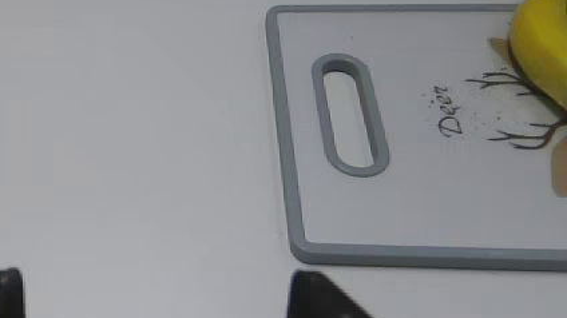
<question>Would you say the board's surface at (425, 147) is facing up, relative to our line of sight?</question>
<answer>Yes</answer>
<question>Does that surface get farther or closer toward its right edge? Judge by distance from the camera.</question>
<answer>Farther</answer>
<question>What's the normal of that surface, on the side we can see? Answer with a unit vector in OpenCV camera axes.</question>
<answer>(0.11, -0.63, -0.77)</answer>
